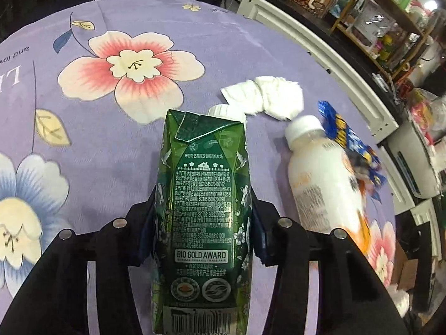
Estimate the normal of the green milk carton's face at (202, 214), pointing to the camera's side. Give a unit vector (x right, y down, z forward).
x=0.15, y=-0.33, z=-0.93

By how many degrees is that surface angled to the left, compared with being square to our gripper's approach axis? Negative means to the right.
-3

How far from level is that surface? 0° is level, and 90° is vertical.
13 degrees

